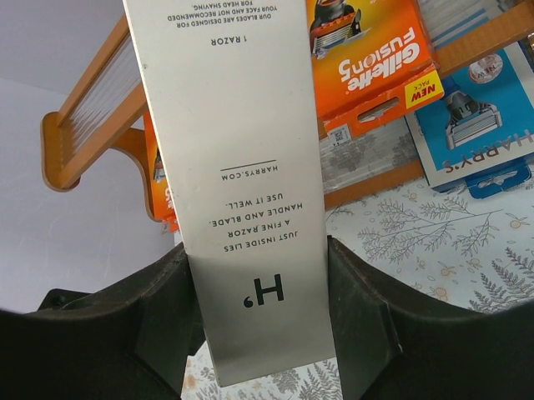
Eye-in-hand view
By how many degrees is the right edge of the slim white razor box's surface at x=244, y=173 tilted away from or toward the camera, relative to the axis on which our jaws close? away by 9°
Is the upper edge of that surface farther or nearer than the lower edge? nearer
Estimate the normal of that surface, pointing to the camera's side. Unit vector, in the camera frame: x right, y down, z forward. (0.14, 0.25, -0.96)
